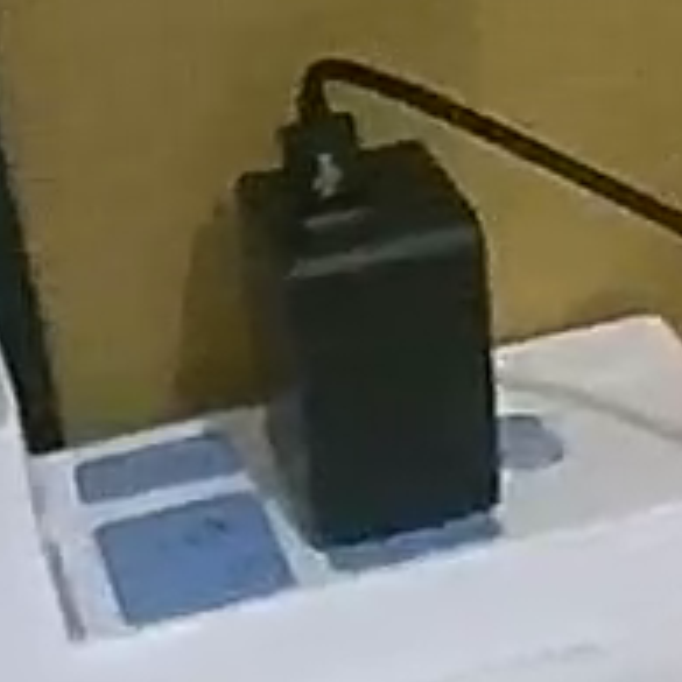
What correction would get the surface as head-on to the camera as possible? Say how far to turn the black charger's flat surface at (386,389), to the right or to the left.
Turn it 14° left

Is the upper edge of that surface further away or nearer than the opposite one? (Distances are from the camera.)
Nearer

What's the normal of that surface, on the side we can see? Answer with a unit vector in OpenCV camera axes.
x=0.19, y=0.52, z=-0.84

